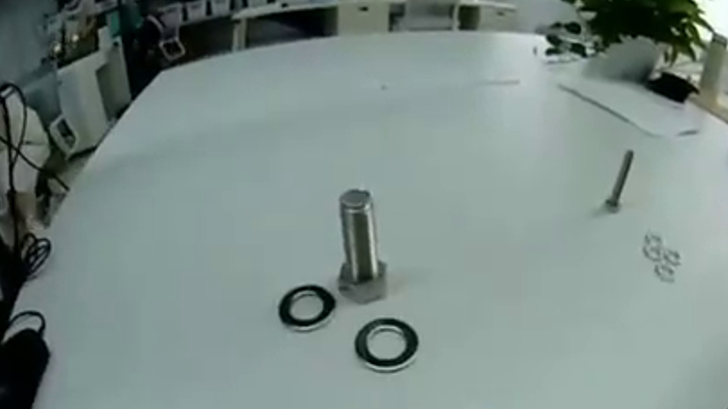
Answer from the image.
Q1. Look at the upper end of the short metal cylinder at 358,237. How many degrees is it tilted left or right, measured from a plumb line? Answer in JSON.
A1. {"direction": "none", "degrees": 0}

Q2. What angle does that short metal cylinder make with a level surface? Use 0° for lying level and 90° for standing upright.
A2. 89°

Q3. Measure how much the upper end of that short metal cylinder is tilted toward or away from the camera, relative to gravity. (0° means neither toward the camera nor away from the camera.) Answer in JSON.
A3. {"direction": "toward", "degrees": 1}

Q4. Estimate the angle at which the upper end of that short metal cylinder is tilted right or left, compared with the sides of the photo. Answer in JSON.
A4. {"direction": "left", "degrees": 5}

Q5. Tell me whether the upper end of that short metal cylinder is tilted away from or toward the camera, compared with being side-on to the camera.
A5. Toward

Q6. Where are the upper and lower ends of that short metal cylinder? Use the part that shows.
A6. 354,190 and 363,283

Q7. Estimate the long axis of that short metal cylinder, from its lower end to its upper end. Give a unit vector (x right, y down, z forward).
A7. x=-0.06, y=-0.82, z=-0.57

